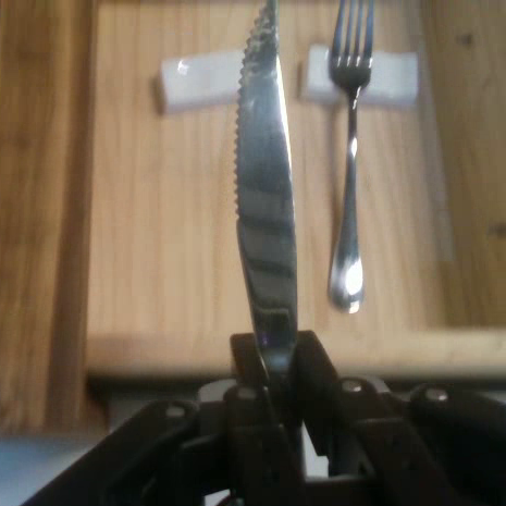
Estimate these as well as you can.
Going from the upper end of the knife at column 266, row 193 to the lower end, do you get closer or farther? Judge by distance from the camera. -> Farther.
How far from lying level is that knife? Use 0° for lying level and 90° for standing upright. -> 31 degrees.
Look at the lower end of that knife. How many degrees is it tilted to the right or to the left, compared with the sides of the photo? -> Right by 3 degrees.
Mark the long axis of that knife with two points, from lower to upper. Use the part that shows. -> column 276, row 373 and column 256, row 1
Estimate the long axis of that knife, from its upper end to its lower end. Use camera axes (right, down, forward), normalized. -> (0.06, 0.97, 0.22)
